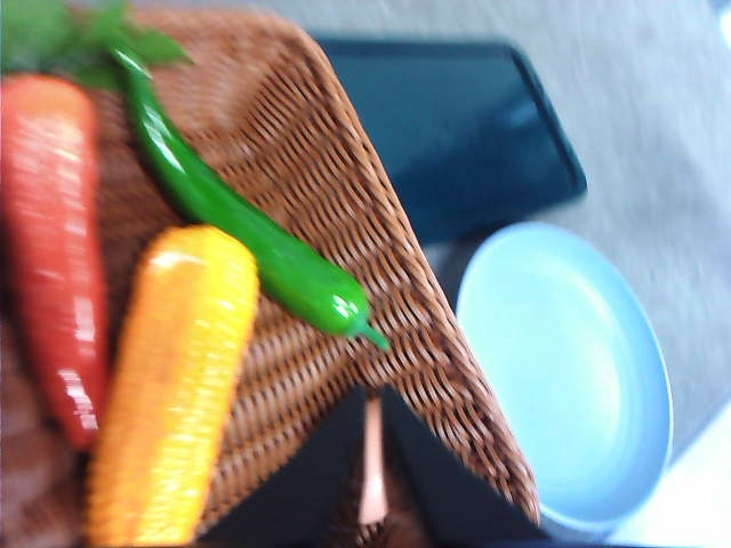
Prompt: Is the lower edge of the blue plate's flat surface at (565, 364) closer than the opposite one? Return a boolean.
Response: true

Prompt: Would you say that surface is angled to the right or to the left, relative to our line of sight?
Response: right

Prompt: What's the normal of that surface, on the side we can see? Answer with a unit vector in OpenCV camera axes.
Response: [0.47, -0.33, -0.82]

